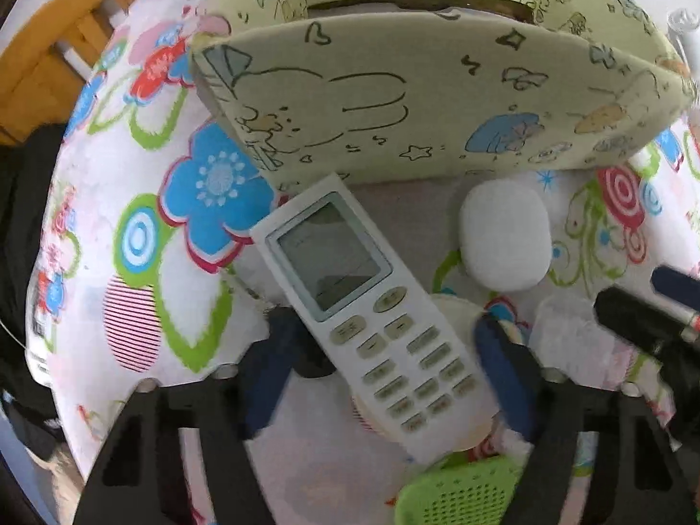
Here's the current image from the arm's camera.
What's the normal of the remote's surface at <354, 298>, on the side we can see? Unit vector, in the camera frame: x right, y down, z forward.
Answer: (-0.10, -0.16, -0.98)
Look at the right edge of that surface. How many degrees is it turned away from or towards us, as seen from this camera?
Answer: 5 degrees towards
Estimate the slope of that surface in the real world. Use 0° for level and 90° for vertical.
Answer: 3 degrees
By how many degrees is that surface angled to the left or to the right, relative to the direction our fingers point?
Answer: 0 degrees
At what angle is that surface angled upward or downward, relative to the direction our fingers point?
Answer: 29 degrees up
